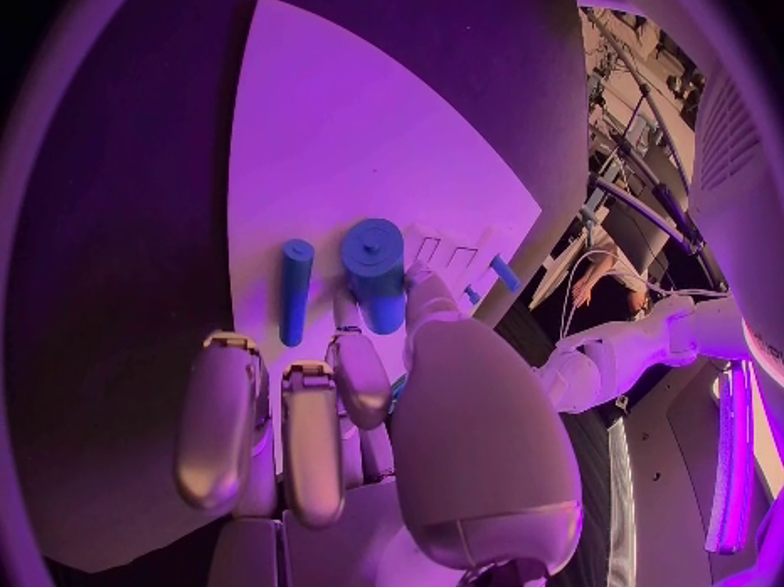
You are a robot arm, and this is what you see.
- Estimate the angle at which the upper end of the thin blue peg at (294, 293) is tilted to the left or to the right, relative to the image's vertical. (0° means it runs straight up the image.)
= right by 5 degrees
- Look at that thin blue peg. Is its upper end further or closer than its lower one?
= closer
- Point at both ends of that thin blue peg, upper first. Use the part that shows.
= (300, 239) and (291, 347)
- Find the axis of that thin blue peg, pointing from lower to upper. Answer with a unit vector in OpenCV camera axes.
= (0.35, -0.77, -0.53)
